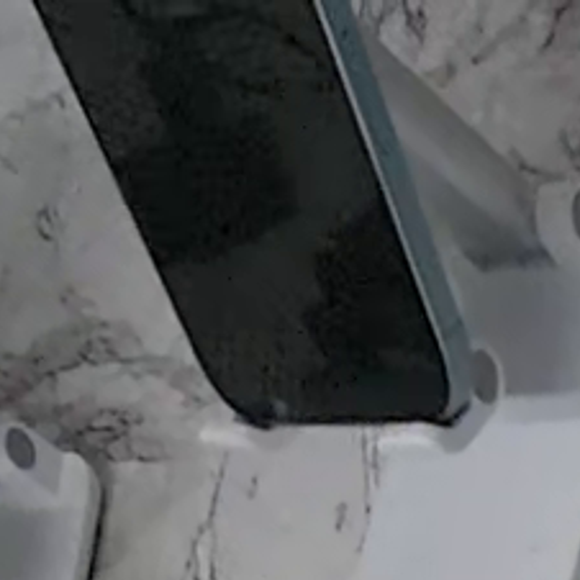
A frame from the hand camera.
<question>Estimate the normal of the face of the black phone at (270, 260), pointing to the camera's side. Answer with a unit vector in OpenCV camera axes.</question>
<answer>x=-0.64, y=0.43, z=-0.64</answer>
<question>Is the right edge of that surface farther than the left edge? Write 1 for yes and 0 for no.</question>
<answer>0</answer>
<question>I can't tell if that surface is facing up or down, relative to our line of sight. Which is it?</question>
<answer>down</answer>
